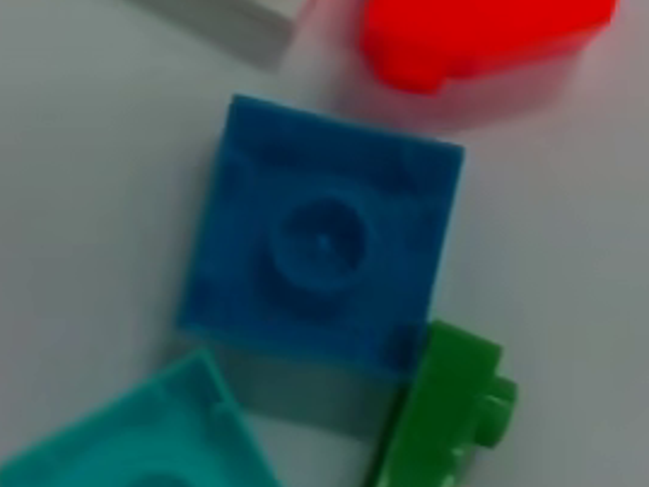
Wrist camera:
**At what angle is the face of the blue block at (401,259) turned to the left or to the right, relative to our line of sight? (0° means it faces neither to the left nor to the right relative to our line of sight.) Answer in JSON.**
{"direction": "right", "degrees": 3}

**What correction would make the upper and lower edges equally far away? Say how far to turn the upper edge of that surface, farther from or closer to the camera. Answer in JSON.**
{"turn": "closer", "degrees": 7}

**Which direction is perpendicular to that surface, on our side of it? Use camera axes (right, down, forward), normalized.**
(0.00, -0.14, -0.99)

